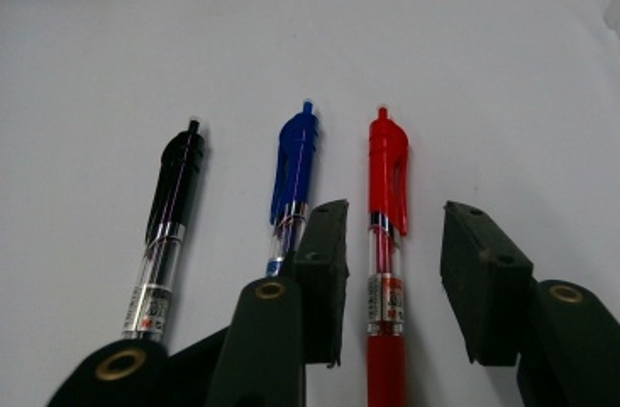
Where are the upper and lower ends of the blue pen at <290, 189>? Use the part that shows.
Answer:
<302, 100> and <279, 276>
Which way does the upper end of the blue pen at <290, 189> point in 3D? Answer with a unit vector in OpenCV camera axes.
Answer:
[0.09, -0.88, 0.46]
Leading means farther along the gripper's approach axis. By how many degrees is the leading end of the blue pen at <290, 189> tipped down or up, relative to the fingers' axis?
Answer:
44° up
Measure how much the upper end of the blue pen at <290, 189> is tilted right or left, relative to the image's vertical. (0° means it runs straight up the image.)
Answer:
7° right
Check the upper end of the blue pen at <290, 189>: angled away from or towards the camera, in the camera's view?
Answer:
Away from the camera
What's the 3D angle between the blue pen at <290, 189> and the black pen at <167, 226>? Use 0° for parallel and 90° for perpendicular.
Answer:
4°
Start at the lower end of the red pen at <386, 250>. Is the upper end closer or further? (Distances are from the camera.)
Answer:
Further
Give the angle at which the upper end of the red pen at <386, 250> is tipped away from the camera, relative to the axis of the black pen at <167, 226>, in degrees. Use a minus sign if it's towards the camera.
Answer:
2
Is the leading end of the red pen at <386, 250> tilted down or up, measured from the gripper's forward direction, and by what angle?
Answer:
41° up
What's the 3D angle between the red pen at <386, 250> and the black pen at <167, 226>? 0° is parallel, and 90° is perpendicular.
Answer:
6°
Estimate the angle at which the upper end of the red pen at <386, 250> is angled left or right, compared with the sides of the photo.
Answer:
1° right
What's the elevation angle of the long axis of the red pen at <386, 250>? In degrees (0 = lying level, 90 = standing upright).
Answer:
2°
